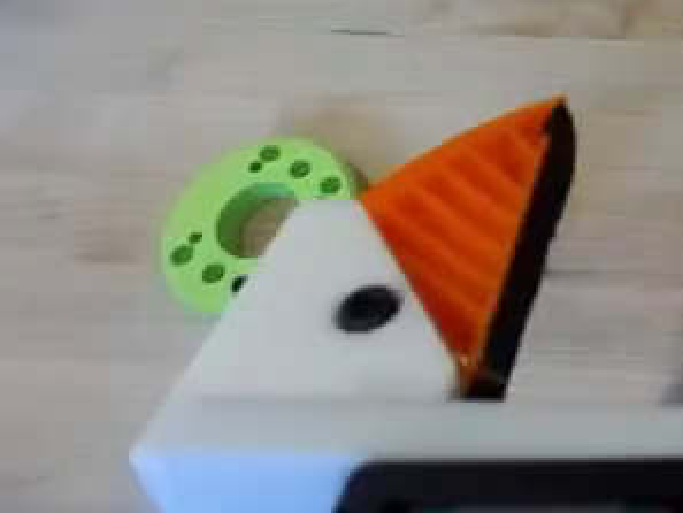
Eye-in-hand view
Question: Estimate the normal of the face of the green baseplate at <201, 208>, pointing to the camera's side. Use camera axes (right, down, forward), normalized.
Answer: x=-0.39, y=-0.33, z=-0.86

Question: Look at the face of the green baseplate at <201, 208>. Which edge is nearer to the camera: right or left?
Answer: Right

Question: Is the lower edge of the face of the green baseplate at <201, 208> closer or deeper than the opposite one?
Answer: Closer

